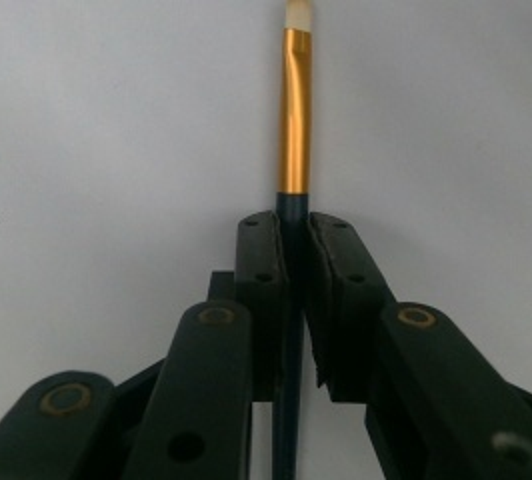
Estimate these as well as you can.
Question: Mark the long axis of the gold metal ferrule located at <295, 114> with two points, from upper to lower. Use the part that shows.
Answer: <299, 28> and <293, 192>

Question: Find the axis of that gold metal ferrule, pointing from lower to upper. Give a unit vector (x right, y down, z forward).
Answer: x=0.03, y=-0.98, z=-0.17

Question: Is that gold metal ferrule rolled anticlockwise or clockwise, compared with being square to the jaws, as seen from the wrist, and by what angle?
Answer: 1 deg clockwise.

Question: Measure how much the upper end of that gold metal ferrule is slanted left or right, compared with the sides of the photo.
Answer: 2 deg right.

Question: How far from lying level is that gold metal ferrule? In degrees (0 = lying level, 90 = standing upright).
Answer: 0 deg.

